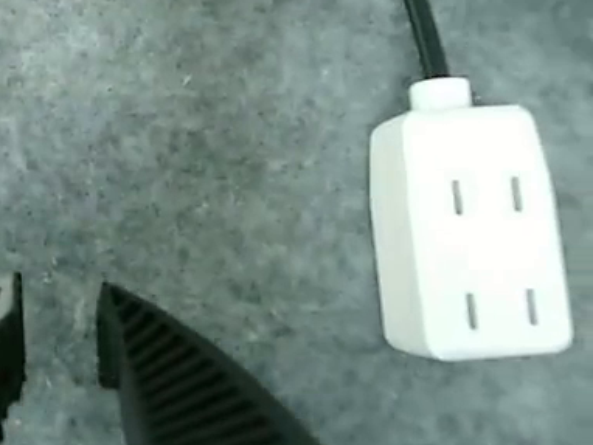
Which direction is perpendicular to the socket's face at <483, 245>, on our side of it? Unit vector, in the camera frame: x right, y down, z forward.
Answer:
[0.25, -0.06, -0.97]
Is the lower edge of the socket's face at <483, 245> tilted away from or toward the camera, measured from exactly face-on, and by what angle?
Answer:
toward by 2°
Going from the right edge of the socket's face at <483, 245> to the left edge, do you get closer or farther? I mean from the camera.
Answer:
closer
